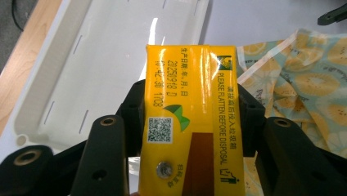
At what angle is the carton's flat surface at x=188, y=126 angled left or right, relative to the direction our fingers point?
0°.

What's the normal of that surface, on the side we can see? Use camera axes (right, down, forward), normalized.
[0.00, -0.27, -0.96]

